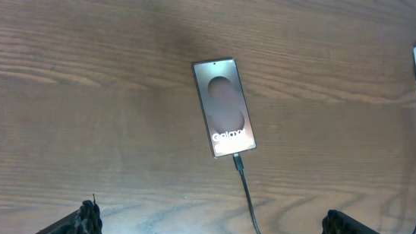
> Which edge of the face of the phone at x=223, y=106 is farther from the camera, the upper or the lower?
the upper edge
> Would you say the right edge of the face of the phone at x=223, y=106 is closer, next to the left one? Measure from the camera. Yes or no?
no
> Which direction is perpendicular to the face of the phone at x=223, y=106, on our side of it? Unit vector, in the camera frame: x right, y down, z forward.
(0.17, -0.21, -0.96)
